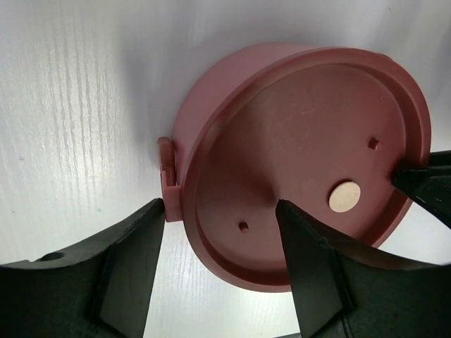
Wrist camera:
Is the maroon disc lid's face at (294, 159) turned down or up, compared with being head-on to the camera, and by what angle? 25° down.
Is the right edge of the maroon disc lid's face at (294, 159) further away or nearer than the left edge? Further away.
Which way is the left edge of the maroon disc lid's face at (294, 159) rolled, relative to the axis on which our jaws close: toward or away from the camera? Toward.
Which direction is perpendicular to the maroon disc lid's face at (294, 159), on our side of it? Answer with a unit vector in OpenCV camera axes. (0.25, 0.40, -0.88)
